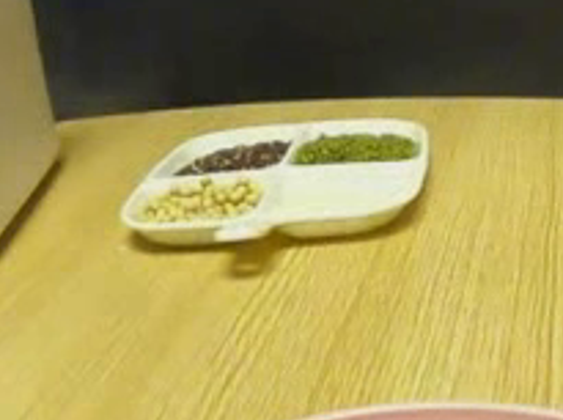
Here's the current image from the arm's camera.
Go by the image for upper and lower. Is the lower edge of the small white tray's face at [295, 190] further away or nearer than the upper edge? nearer
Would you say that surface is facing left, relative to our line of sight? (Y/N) Y
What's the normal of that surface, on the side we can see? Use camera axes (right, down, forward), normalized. x=-0.14, y=-0.91, z=-0.39
